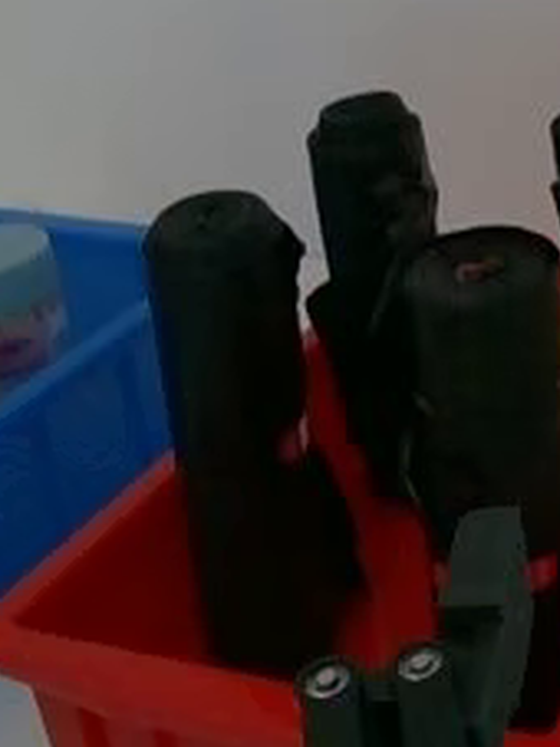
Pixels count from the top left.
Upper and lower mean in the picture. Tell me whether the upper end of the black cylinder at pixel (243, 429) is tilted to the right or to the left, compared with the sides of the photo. to the left
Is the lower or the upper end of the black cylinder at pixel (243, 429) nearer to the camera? the upper end
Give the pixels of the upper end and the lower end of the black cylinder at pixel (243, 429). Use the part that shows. (191, 196) and (298, 672)
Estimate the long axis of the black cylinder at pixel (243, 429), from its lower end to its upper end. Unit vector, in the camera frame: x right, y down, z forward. x=-0.18, y=-0.83, z=-0.53
